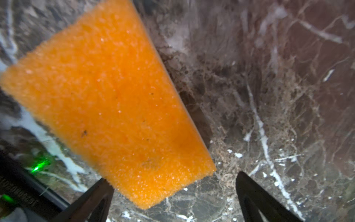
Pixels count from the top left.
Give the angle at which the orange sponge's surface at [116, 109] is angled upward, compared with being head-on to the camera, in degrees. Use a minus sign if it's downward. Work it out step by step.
Normal (right, down, forward): (0.18, 0.40, -0.90)
Result: -24
